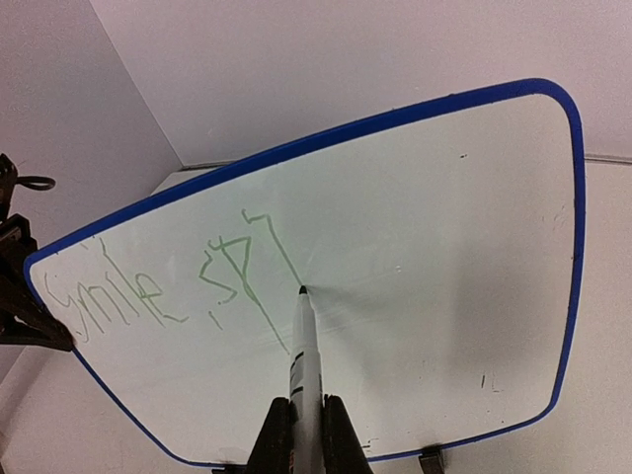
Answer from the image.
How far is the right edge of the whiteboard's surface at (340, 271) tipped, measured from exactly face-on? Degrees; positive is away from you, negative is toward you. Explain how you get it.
Normal (right, down, forward): x=-0.08, y=0.44, z=-0.89
Result: -1
